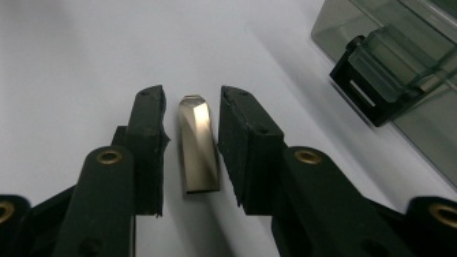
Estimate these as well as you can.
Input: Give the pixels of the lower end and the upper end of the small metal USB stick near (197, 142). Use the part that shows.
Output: (203, 192) and (191, 95)
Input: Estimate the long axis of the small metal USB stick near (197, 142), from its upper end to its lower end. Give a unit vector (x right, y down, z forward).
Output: x=0.16, y=0.92, z=-0.37
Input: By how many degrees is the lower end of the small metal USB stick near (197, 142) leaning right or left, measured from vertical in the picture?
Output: 7° right.
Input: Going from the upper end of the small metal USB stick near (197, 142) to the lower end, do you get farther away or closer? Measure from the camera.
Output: Closer.
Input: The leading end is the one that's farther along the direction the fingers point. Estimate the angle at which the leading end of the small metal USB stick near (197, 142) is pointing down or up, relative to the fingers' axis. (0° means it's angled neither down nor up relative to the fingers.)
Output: 42° up.
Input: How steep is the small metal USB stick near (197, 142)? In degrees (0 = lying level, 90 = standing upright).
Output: 2°.
